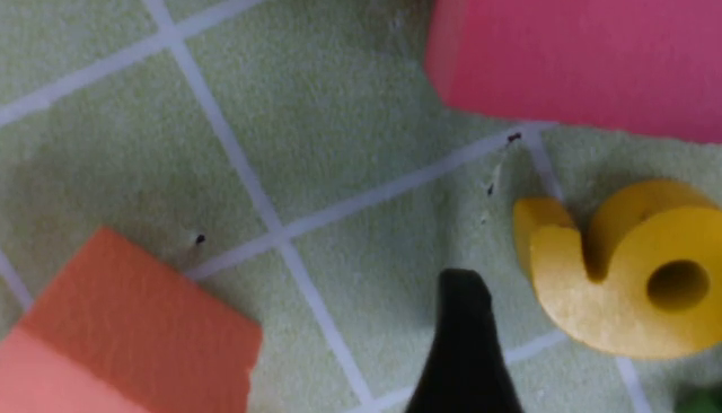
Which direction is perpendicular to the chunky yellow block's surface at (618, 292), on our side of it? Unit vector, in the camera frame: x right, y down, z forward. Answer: x=-0.02, y=0.32, z=-0.95
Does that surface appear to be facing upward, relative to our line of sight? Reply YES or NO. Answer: NO
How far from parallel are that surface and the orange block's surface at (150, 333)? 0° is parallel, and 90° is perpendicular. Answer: 88°
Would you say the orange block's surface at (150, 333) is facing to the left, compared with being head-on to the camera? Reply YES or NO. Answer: NO
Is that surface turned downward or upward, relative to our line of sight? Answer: up
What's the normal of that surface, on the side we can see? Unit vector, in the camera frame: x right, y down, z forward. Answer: x=0.64, y=-0.72, z=-0.29
